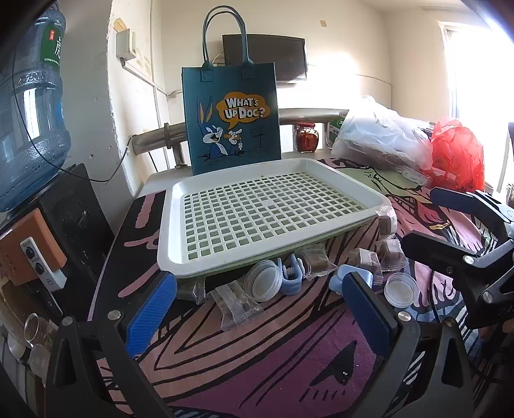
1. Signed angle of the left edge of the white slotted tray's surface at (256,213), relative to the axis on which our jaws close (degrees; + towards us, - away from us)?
-5
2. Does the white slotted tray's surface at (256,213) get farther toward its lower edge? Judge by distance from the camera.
no
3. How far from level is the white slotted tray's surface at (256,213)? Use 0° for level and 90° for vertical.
1 degree
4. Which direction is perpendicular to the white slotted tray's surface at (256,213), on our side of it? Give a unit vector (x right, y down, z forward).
(-0.07, -0.86, -0.50)
